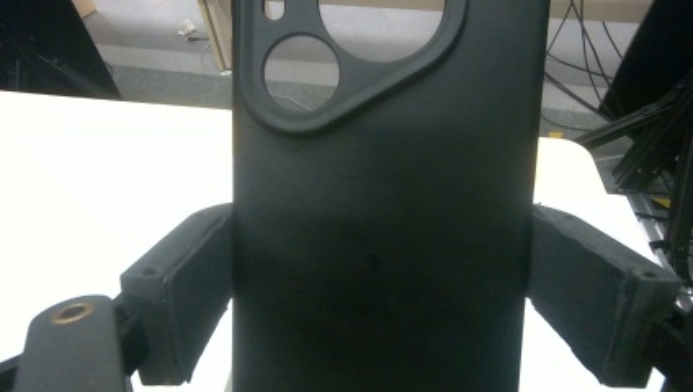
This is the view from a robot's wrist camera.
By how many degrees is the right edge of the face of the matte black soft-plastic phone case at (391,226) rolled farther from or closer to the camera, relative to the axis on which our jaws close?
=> Closer by 1 degree
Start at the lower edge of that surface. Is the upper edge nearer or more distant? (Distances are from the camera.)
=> Nearer
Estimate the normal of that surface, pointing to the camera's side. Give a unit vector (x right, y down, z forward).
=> (-0.01, 0.13, -0.99)
